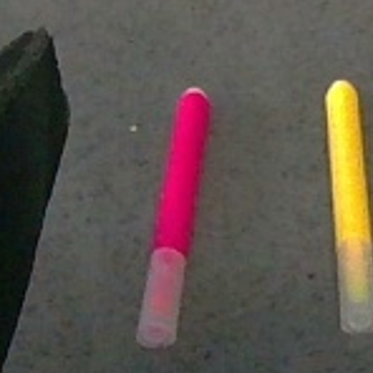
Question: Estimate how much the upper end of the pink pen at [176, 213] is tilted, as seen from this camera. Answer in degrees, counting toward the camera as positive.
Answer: -39

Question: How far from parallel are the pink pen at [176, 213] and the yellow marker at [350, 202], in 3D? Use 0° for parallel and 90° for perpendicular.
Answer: 4 degrees.

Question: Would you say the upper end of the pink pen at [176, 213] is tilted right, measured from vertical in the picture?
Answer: Yes.

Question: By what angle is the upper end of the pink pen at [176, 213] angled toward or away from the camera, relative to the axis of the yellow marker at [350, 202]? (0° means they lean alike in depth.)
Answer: Away by 1 degree.

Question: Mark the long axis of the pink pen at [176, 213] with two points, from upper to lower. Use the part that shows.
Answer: [198, 89] and [153, 347]

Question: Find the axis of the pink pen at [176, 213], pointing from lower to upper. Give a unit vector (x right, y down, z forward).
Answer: (0.11, -0.76, 0.64)

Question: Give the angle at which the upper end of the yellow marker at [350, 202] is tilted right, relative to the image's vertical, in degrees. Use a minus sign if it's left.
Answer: -5

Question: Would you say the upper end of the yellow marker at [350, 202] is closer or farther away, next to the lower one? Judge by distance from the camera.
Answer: Farther away.

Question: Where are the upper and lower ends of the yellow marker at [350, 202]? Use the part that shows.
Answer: [340, 81] and [360, 332]

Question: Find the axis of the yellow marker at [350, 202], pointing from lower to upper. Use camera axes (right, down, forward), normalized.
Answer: (0.05, -0.78, 0.63)

